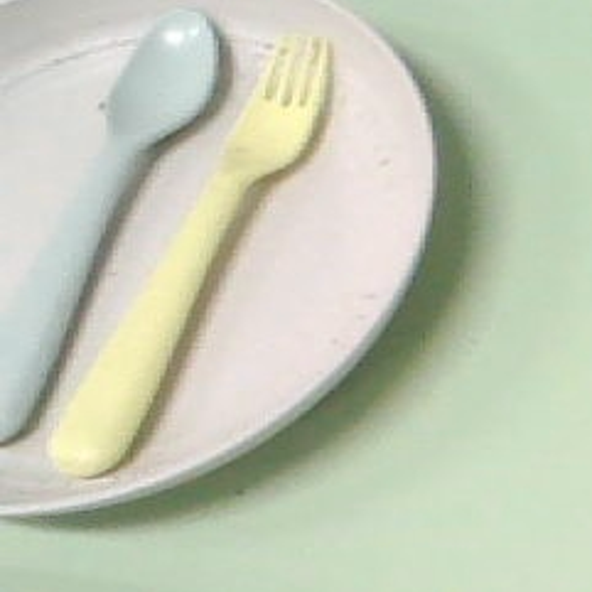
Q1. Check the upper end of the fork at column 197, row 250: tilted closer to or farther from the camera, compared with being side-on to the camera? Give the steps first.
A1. Ends: upper column 322, row 38; lower column 66, row 472
Axis, lower to upper (right, down, forward): [0.41, -0.81, 0.41]
Result: Farther

